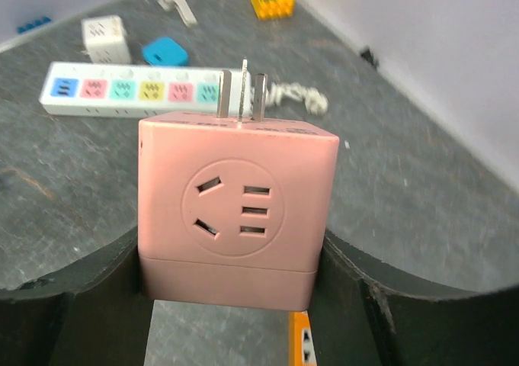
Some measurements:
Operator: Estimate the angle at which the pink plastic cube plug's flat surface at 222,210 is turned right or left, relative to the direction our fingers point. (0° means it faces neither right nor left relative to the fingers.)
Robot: left by 2°
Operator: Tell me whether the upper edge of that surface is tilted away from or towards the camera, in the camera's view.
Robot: towards the camera
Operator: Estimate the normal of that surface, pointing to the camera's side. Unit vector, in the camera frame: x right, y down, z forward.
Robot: (0.05, 0.29, -0.96)
